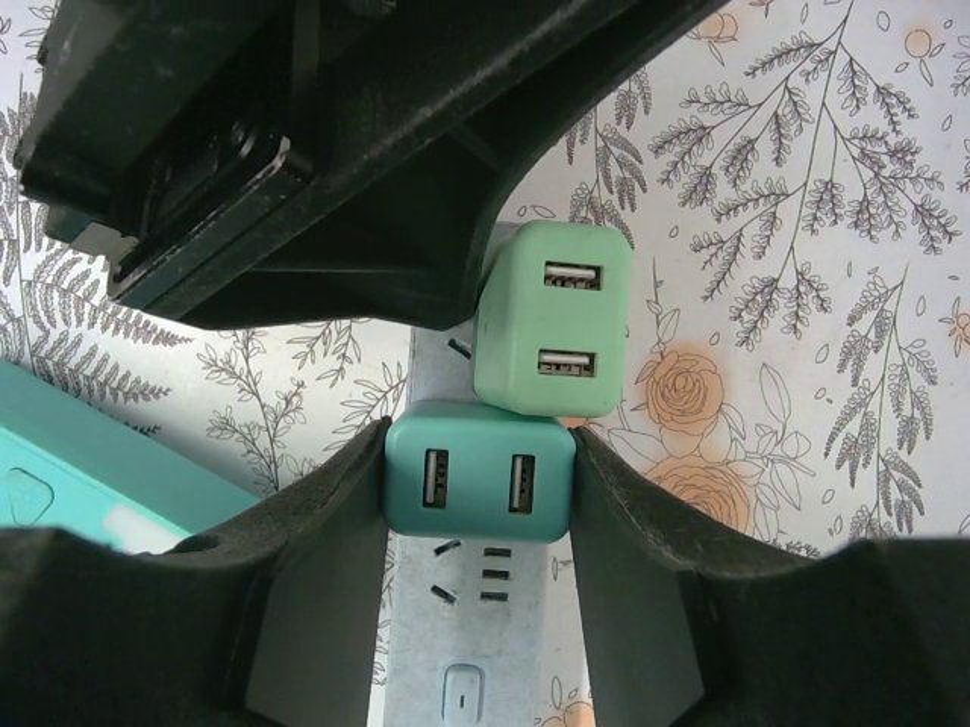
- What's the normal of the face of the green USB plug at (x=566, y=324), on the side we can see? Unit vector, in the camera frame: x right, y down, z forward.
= (0.10, 0.00, -1.00)
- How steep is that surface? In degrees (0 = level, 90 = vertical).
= 5 deg
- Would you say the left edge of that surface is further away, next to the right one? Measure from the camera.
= no
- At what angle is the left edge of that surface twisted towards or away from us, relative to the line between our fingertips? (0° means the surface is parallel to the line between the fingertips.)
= towards by 6 deg
